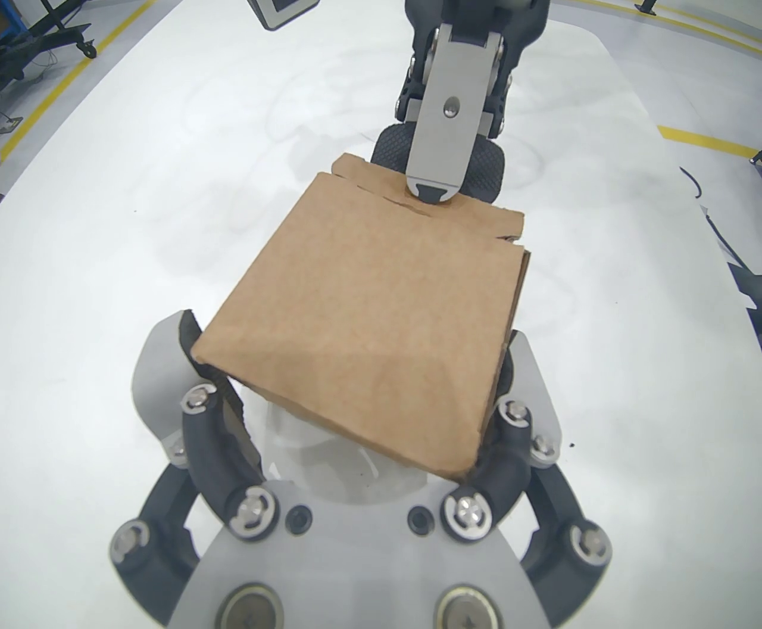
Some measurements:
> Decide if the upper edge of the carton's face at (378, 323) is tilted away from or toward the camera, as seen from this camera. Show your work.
Normal (right, down, forward): [0.08, -0.39, -0.92]
Result: Away
